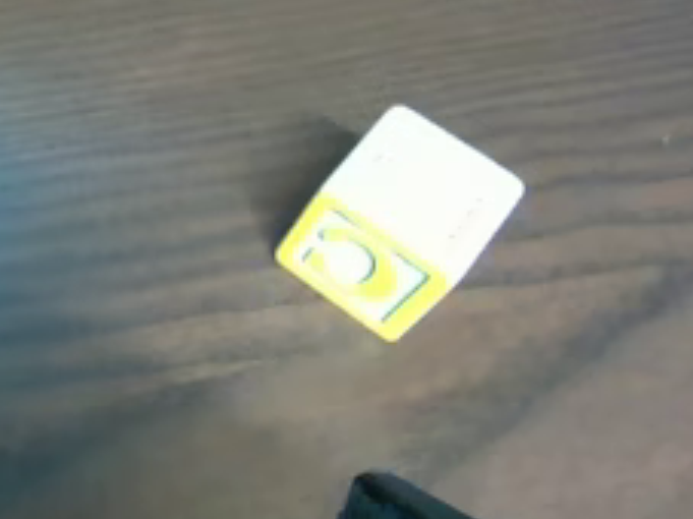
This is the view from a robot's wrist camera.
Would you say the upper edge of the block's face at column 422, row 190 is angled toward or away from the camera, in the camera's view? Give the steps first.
Normal (right, down, forward): (0.36, -0.46, -0.81)
Result: away
